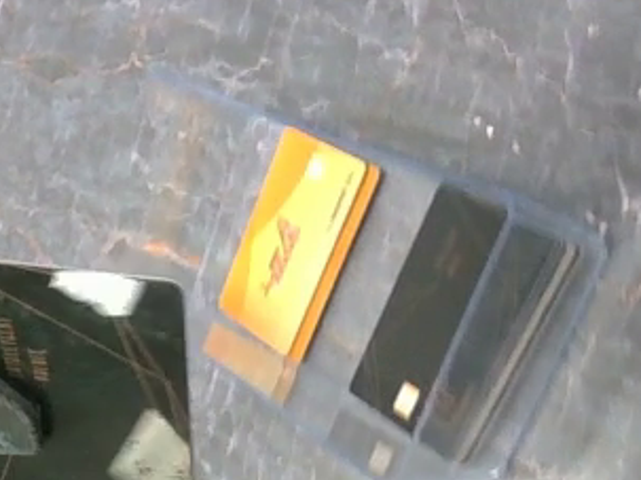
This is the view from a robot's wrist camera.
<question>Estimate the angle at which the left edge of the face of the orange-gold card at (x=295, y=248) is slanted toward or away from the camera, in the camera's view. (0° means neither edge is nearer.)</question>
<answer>Away from the camera by 45 deg</answer>
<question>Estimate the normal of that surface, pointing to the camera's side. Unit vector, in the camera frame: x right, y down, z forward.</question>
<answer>x=-0.68, y=-0.18, z=-0.71</answer>
